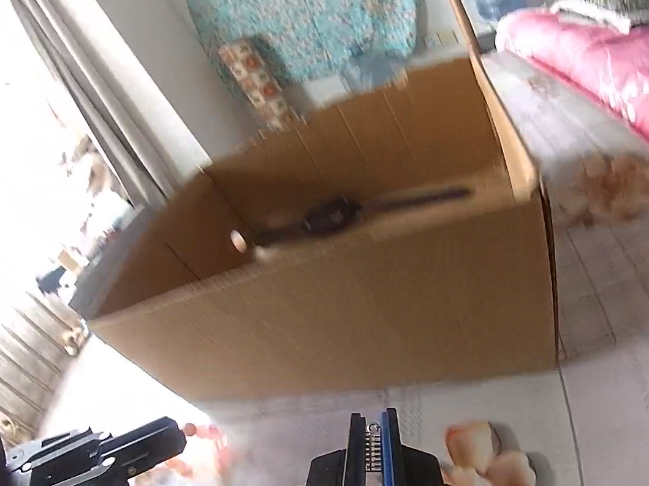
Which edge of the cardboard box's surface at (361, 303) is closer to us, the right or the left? the right edge
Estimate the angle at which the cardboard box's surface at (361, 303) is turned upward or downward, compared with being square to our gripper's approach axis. downward by 42°
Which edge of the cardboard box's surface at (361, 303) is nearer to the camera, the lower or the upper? the upper edge
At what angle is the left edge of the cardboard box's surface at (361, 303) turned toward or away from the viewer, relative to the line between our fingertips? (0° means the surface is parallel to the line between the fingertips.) away from the viewer by 7°
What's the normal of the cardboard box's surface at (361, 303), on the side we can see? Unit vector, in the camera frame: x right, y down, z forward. x=-0.20, y=0.68, z=-0.71
